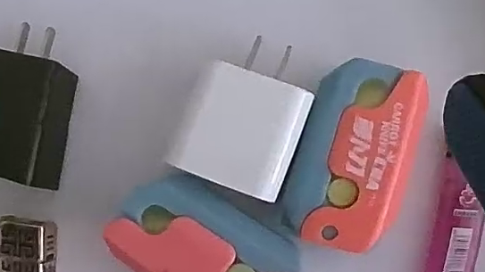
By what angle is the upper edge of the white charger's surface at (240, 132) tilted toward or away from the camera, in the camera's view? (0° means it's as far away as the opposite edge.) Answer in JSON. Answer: {"direction": "away", "degrees": 5}
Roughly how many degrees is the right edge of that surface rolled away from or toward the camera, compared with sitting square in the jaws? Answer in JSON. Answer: {"direction": "toward", "degrees": 6}
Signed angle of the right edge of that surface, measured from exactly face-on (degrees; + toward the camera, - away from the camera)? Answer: 3
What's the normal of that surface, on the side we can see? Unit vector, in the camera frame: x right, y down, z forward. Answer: [-0.06, -0.07, -1.00]
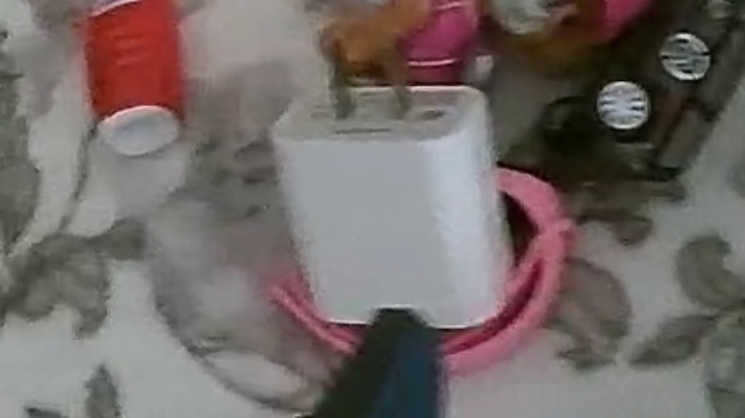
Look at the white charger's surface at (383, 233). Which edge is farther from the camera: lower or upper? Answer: The lower edge
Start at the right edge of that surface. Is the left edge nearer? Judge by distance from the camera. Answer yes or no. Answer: No
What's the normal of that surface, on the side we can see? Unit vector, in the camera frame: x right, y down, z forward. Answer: [-0.30, 0.47, -0.83]
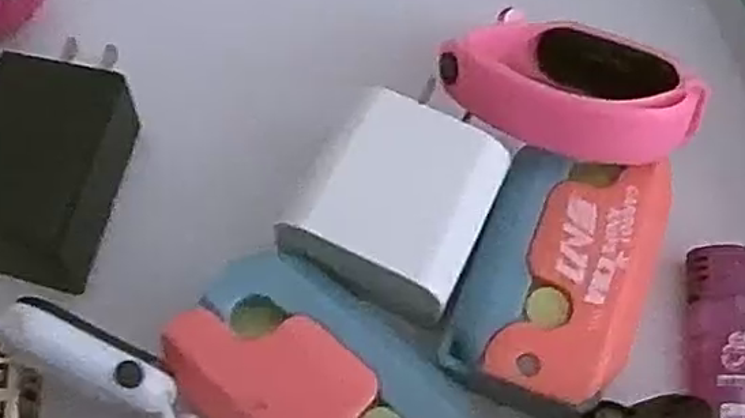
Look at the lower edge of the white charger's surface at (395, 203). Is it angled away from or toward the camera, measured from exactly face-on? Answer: Toward
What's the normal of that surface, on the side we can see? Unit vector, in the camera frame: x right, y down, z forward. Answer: [0.08, -0.41, -0.91]
